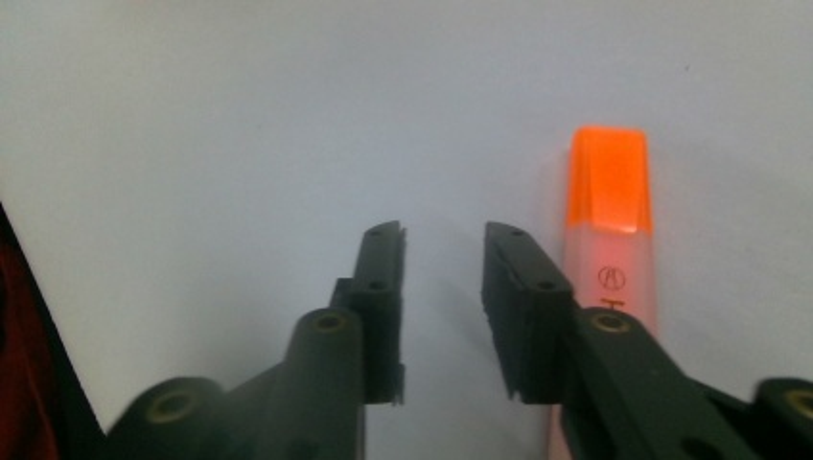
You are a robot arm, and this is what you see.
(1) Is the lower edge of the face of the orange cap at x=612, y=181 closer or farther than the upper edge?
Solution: closer
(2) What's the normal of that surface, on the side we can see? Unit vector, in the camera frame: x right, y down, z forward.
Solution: [-0.16, -0.48, -0.86]
